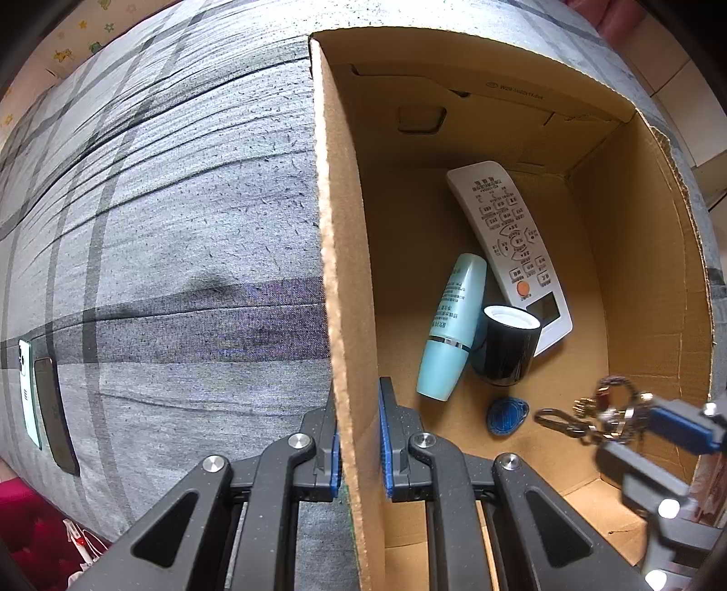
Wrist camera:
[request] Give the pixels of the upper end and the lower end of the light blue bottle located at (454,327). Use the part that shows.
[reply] (474,254) and (430,398)
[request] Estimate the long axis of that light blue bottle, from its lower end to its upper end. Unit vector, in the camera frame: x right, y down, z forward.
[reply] (0.34, -0.92, 0.18)
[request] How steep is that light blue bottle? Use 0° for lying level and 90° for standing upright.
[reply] 2°
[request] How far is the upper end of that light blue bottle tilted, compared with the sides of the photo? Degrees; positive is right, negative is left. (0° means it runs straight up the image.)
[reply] 17
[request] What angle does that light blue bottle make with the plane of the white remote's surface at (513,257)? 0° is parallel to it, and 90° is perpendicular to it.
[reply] 5°
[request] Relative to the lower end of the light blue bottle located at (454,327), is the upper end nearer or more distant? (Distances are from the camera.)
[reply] more distant
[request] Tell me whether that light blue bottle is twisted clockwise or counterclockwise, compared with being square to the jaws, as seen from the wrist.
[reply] clockwise
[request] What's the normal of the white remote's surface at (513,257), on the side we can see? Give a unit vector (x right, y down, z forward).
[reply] (0.03, -0.09, -1.00)
